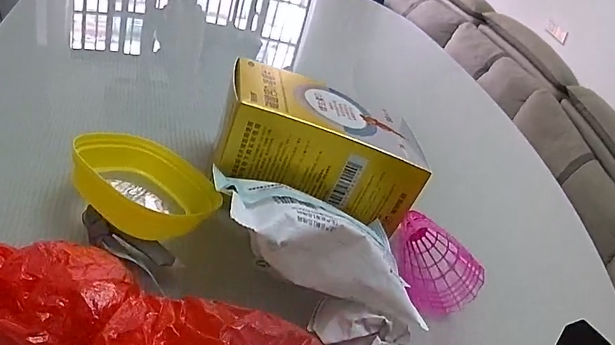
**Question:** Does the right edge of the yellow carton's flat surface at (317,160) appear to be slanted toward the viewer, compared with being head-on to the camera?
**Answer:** nope

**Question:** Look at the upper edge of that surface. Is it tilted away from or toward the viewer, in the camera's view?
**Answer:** toward

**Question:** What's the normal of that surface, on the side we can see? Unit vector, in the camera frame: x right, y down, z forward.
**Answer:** [0.12, 0.54, -0.83]

